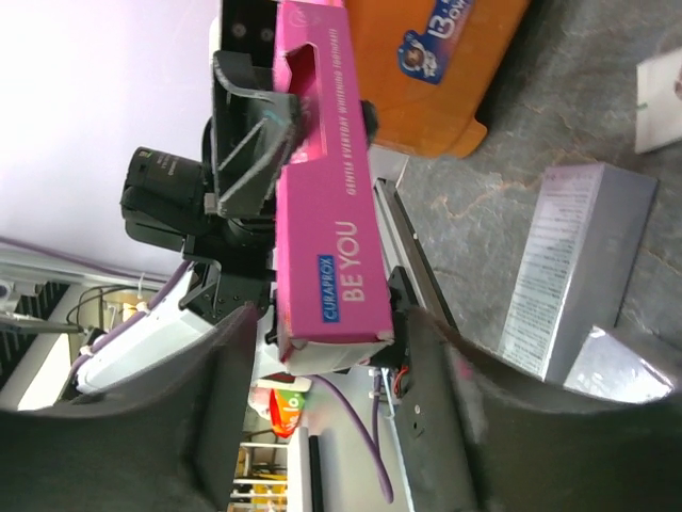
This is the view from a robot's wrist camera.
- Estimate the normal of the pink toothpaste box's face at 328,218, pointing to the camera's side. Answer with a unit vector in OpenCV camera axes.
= (0.17, -0.43, -0.89)
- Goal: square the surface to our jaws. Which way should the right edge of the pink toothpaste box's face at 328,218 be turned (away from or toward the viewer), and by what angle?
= Turn it toward the viewer by 9 degrees
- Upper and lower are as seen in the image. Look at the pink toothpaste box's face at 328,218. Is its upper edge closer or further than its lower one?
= Further
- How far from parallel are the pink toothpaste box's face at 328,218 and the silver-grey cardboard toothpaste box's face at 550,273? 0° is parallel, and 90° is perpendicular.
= 81 degrees
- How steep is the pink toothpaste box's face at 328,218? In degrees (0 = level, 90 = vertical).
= 82 degrees
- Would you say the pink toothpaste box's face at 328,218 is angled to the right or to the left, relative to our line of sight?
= Right
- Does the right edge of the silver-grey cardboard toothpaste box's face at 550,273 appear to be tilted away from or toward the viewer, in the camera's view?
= Toward
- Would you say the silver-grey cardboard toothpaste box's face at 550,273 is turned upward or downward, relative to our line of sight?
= Up
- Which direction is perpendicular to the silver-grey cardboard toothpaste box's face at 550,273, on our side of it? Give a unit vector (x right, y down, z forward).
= (-0.95, -0.18, -0.27)
